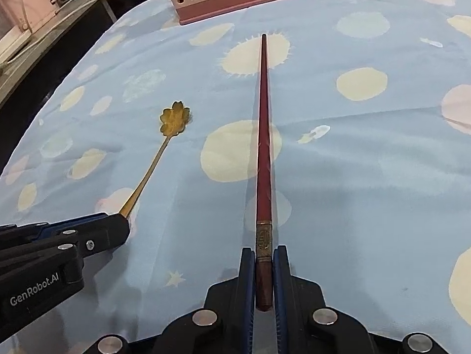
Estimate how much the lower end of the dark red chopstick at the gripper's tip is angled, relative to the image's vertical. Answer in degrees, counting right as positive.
0
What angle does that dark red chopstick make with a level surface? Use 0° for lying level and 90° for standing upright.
4°
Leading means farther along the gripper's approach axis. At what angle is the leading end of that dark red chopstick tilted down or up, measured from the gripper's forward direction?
35° up
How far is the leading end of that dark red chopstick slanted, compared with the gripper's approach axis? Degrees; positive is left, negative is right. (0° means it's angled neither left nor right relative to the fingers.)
0
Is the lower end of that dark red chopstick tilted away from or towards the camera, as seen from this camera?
Towards
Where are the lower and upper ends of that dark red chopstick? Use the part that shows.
x=264, y=311 and x=263, y=34
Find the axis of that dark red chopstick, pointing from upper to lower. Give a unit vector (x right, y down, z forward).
(-0.06, 0.76, -0.65)
